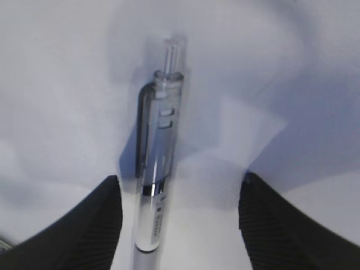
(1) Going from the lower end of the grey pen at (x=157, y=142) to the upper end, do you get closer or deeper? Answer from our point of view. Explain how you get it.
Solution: Ends: upper (x=169, y=39); lower (x=144, y=252)
Axis, lower to upper (right, down, forward): [0.13, -0.90, -0.43]
Result: Closer.
